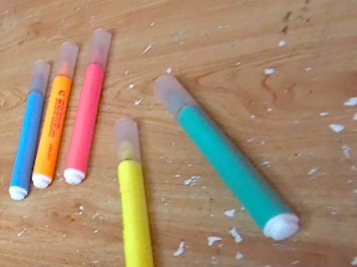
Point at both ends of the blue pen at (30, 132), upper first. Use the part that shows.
(43, 61) and (18, 200)
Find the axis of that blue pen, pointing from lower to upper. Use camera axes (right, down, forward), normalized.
x=0.00, y=-0.81, z=0.59
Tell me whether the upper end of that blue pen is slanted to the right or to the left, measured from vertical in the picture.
to the right
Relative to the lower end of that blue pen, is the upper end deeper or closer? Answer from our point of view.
deeper
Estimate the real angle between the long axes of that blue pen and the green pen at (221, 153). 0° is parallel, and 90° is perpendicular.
28 degrees
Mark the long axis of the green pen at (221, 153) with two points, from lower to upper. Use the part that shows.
(290, 236) and (158, 77)
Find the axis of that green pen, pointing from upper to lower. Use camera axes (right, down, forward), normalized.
x=0.45, y=0.61, z=-0.66
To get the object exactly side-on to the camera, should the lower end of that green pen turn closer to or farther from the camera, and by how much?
turn it 38 degrees farther from the camera
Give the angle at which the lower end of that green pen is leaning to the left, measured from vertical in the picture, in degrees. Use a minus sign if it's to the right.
-40
